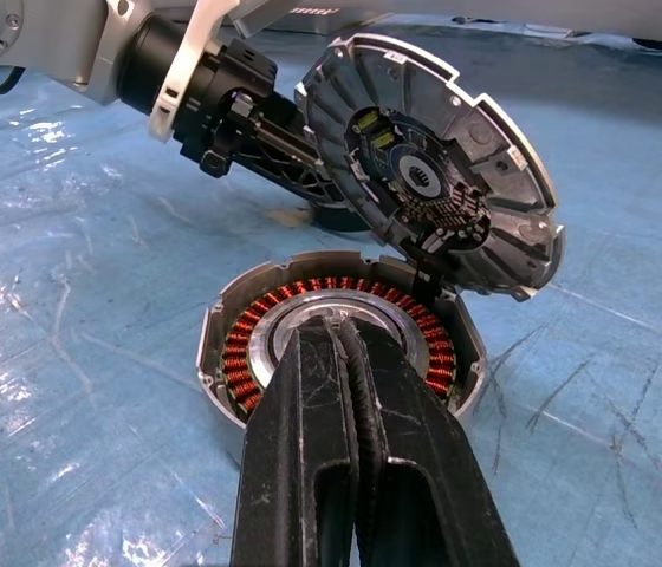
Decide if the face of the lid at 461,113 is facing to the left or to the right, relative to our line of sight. To the left
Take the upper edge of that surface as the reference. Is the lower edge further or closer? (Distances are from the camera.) Further
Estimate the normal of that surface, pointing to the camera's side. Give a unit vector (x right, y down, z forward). (-0.69, 0.69, -0.22)
